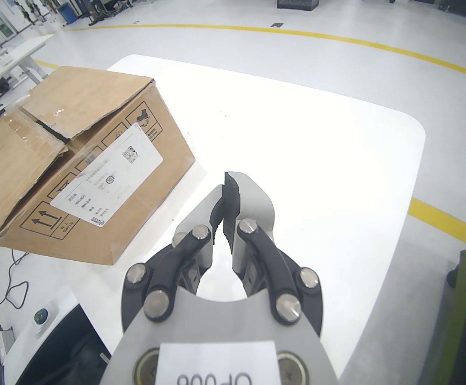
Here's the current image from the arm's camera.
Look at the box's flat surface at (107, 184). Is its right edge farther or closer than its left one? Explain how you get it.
Normal (right, down, forward): [0.81, 0.38, -0.44]
Result: farther

